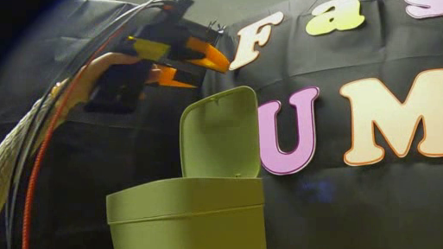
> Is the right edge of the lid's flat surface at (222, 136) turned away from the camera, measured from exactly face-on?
nope
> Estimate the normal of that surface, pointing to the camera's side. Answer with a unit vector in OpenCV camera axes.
(-0.62, -0.13, -0.77)
